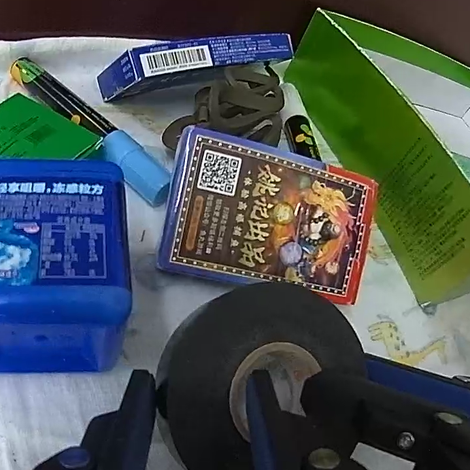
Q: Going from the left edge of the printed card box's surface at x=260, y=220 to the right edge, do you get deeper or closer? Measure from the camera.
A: Deeper
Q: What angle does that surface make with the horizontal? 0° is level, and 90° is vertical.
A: 38 degrees
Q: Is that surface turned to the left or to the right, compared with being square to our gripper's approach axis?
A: Right
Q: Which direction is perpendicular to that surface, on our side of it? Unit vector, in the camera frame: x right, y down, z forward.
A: x=0.26, y=0.02, z=-0.97
